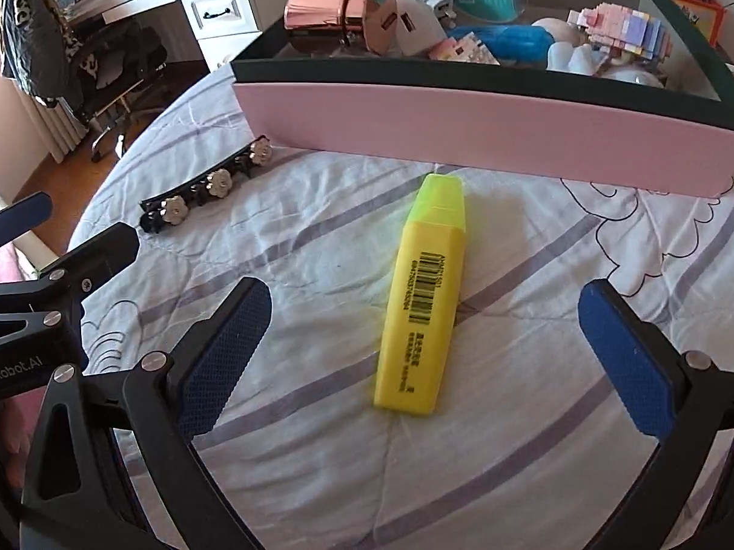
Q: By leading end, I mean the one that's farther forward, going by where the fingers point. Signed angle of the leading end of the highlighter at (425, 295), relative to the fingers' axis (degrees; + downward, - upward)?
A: -37
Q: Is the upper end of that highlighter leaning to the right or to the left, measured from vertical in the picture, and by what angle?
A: 10° to the right
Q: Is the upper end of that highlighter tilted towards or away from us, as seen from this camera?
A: away from us
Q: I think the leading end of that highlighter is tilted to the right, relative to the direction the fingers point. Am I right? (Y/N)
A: Y
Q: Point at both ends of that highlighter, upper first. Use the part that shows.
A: (446, 175) and (403, 413)
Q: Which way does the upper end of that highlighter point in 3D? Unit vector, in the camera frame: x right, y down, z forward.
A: x=0.24, y=-0.90, z=0.36
